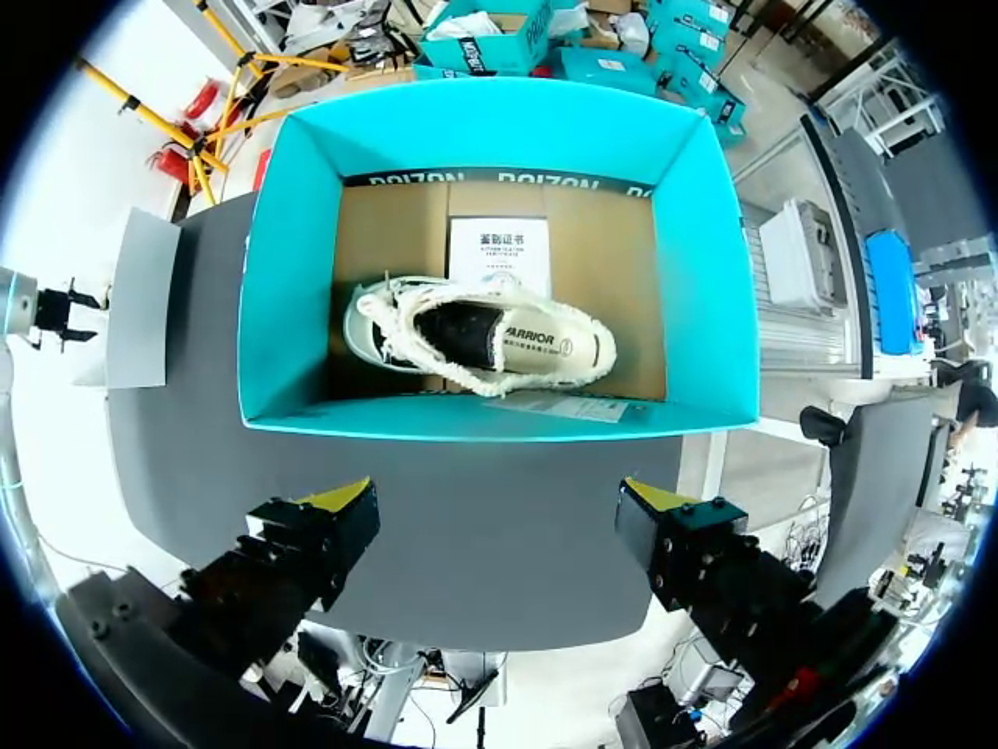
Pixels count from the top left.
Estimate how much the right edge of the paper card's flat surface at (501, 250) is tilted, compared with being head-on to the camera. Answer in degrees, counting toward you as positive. 0
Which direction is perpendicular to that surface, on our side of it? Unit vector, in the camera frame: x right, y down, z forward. (-0.01, 0.04, -1.00)
